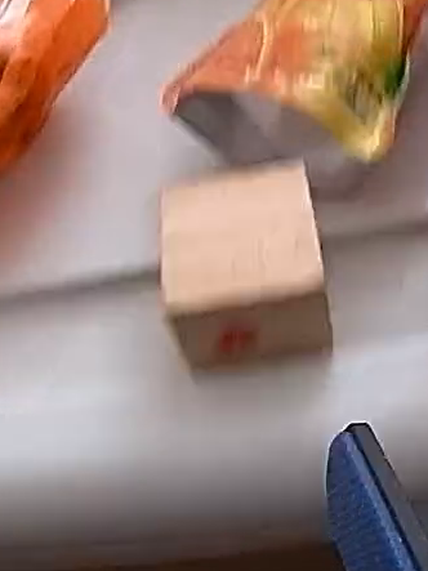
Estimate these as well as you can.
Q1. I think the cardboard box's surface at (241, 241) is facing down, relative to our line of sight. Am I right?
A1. No

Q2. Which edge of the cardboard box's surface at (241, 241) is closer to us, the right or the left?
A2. The right edge

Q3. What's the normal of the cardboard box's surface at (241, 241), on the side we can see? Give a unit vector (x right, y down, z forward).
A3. (-0.19, -0.56, -0.81)

